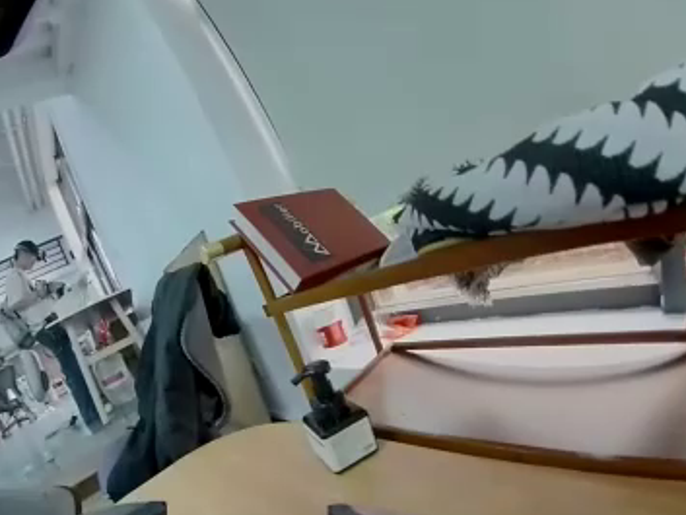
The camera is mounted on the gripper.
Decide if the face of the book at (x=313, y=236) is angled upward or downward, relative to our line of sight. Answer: Up.
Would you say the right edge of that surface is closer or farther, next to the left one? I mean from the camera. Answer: Farther.
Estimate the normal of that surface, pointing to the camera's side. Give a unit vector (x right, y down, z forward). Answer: (0.47, -0.68, -0.55)
